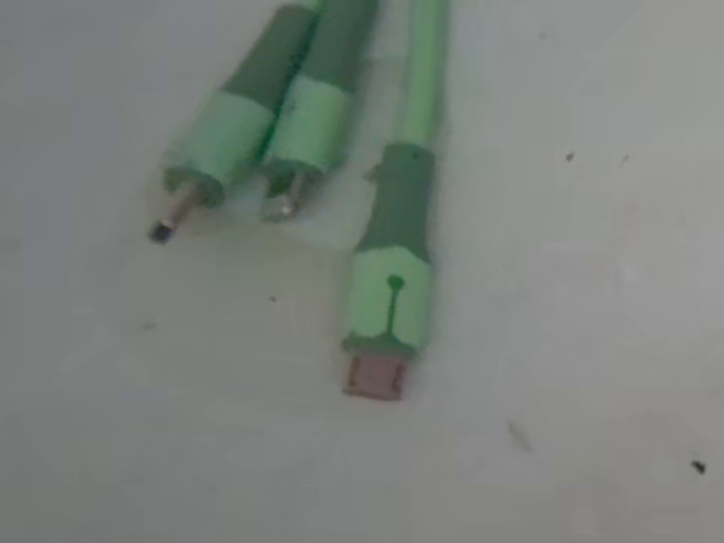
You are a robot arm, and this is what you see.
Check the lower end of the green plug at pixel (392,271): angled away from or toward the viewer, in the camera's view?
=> Toward.
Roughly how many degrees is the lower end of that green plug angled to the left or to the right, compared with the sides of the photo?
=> Left by 8°.
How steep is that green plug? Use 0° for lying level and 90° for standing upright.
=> 1°.
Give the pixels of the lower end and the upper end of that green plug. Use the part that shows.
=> (373,399) and (411,144)
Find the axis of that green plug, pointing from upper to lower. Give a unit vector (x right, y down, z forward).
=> [-0.13, 0.91, -0.39]
